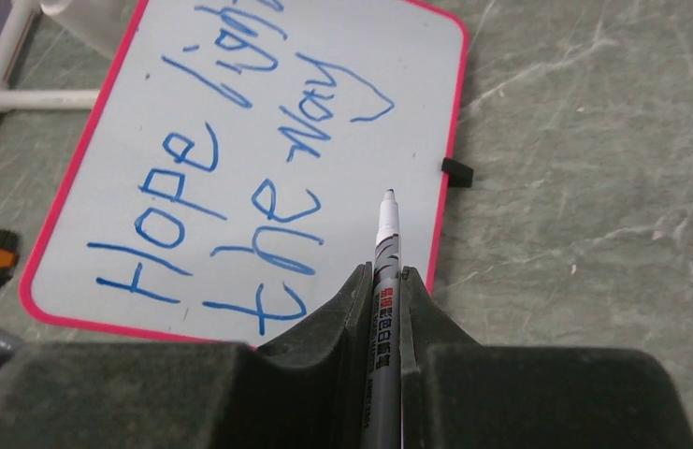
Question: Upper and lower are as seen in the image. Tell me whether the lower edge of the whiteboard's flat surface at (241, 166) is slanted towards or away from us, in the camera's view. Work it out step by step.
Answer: Normal (right, down, forward): x=0.17, y=-0.20, z=-0.96
Result: Towards

